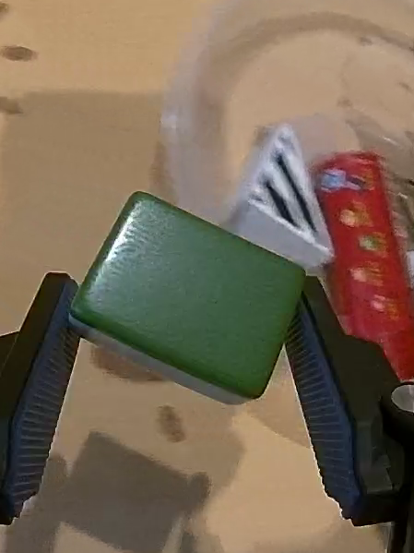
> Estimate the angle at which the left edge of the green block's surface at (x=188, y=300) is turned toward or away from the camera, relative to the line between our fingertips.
13 deg toward
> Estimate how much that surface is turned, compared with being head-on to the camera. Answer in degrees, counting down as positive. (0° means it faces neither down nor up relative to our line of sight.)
-16
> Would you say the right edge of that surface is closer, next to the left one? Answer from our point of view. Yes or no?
no
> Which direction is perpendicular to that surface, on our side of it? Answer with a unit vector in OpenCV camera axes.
x=0.28, y=-0.30, z=-0.91
